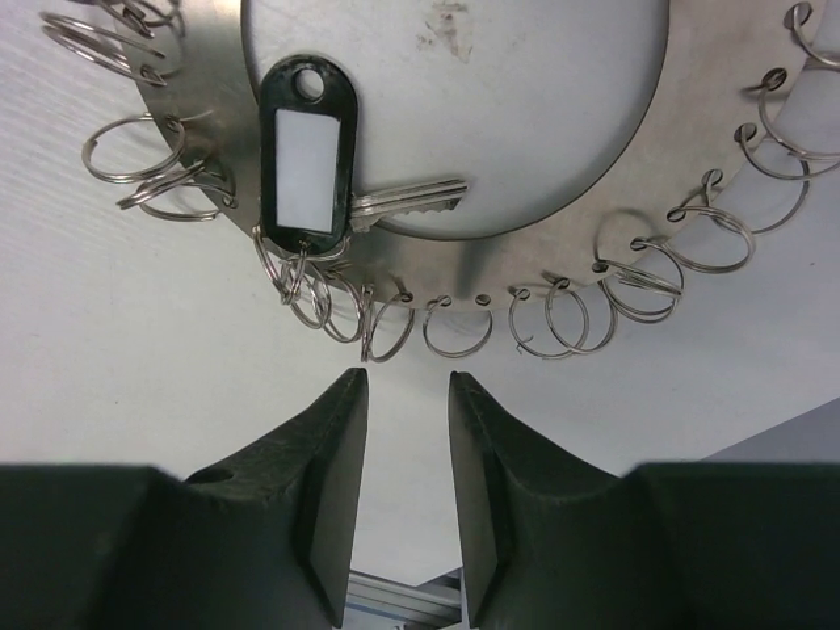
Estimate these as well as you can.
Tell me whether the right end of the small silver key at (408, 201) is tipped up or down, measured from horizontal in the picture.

up

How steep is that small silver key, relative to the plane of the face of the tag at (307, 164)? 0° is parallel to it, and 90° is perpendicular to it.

4°

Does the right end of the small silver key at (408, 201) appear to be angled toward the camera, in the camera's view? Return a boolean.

true

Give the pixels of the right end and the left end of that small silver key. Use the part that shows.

(468, 189) and (347, 212)

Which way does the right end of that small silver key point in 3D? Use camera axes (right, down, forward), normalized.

(0.97, -0.14, -0.20)

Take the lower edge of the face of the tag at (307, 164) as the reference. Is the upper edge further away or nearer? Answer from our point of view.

nearer

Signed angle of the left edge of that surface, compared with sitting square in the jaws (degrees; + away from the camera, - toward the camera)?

0

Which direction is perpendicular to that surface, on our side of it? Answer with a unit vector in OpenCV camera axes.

(0.01, 0.63, -0.77)

